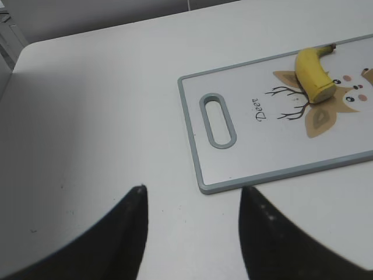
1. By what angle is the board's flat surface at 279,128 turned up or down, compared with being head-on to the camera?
Up by 38°.
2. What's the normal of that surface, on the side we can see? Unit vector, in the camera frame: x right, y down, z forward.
[-0.13, -0.58, -0.80]
